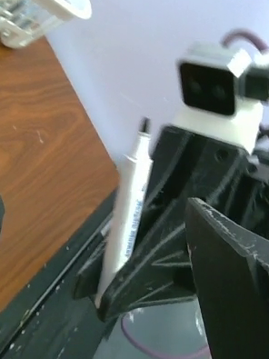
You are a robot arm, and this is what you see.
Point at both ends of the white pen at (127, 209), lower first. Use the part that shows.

(102, 308) and (149, 119)

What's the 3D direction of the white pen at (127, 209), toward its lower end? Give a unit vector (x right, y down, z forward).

(-0.23, 0.92, 0.30)

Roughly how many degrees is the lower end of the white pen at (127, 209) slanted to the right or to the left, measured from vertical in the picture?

14° left

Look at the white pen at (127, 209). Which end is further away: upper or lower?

Lower

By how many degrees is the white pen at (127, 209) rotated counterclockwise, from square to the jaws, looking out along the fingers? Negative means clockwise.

-14

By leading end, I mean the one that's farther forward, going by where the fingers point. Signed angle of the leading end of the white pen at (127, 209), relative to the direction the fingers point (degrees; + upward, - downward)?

55

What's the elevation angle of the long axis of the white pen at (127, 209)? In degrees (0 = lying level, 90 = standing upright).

41°

